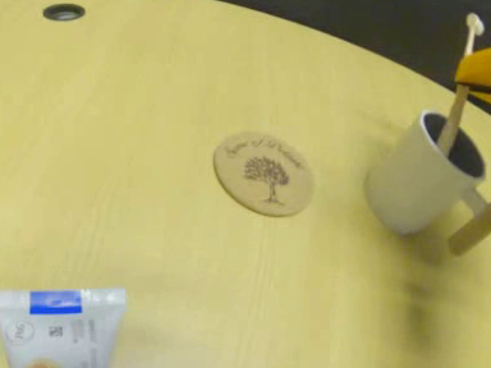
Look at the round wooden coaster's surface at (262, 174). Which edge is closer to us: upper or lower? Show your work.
Normal (right, down, forward): (0.35, -0.59, -0.73)
Result: lower
